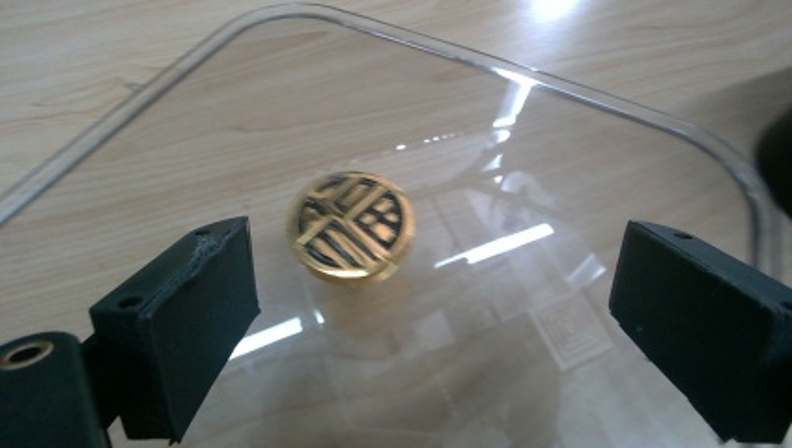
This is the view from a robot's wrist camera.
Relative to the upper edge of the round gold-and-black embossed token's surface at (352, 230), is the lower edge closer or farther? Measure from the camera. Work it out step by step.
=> Normal (right, down, forward): (0.03, -0.51, -0.86)
Result: closer
